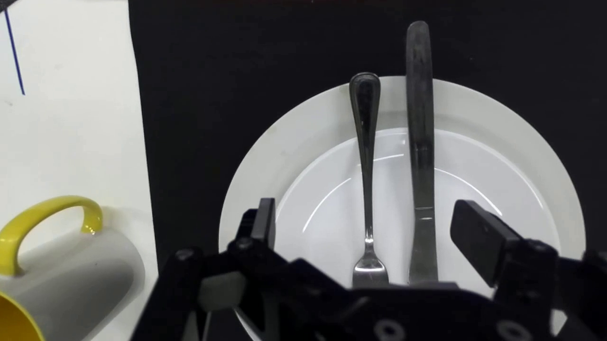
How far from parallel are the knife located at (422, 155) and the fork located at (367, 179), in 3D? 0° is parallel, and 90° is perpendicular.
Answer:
3°
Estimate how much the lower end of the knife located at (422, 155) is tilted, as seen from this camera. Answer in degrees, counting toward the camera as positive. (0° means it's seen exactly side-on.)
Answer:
-18
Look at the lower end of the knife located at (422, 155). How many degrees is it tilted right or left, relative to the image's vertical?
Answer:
right by 2°
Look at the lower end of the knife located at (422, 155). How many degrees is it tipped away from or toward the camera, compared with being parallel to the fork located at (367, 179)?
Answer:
0°
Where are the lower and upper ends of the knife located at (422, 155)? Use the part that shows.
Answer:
(427, 286) and (417, 21)
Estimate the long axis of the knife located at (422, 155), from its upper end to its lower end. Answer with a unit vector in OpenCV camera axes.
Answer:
(0.13, 0.95, 0.28)
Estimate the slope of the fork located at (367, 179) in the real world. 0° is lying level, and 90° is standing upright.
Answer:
6°
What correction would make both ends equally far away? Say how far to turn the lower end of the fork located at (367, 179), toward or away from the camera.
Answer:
turn it toward the camera by 21°
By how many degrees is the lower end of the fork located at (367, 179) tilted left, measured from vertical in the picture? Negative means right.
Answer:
-1
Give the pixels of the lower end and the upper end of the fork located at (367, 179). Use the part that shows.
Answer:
(370, 287) and (364, 72)
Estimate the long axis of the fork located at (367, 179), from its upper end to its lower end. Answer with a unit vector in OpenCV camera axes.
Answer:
(0.08, 0.95, 0.30)
